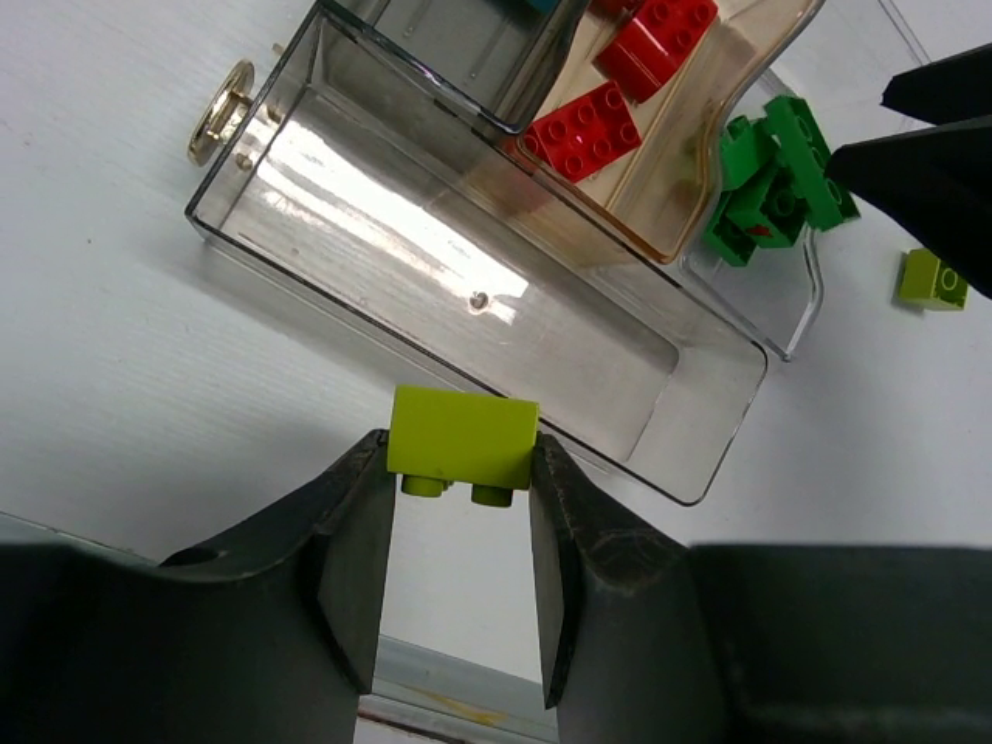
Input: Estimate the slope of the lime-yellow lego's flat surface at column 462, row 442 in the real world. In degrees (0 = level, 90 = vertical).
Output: 22°.
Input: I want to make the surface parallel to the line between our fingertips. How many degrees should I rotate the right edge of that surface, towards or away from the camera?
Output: 0°.
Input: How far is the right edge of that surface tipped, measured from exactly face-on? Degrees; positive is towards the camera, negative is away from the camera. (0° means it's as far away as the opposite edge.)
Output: 3
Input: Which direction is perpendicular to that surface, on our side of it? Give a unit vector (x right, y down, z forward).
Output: [0.01, -0.06, -1.00]
